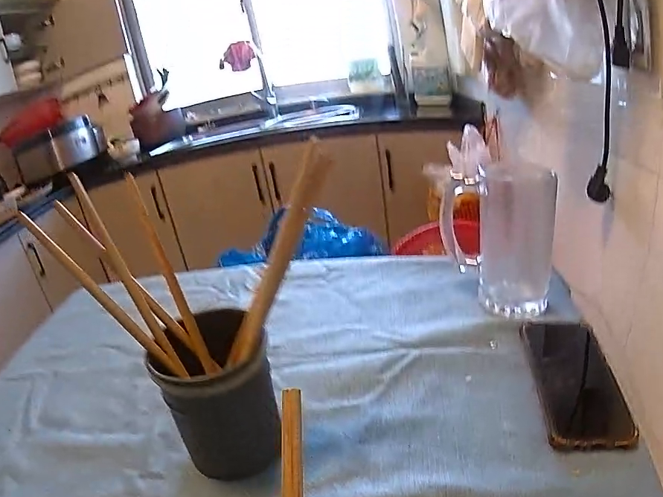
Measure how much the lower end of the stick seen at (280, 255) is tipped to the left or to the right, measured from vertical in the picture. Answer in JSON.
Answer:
{"direction": "left", "degrees": 22}
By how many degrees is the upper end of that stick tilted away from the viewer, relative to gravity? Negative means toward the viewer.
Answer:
7
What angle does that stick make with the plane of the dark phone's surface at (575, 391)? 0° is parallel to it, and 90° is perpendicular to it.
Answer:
55°
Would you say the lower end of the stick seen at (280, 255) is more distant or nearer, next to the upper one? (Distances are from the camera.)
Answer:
more distant
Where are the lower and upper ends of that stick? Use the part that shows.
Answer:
(236, 369) and (326, 143)
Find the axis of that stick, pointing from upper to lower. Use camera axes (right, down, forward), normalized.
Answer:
x=-0.39, y=0.90, z=0.17
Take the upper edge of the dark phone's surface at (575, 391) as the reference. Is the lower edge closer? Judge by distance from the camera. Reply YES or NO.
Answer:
YES
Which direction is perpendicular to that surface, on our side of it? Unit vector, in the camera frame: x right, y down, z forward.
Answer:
x=-0.17, y=-0.91, z=-0.39
